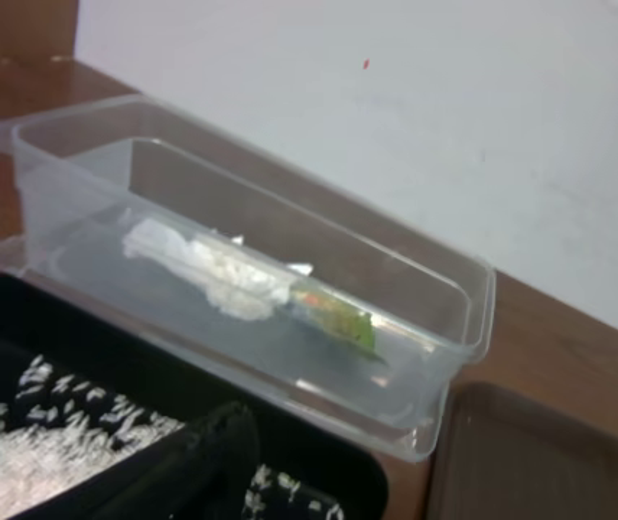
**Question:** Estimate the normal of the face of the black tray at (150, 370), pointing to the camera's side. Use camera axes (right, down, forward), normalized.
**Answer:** x=-0.35, y=0.21, z=-0.91

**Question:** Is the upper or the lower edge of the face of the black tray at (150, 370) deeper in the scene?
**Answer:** the lower edge

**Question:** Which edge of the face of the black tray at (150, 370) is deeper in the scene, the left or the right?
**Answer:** the left edge

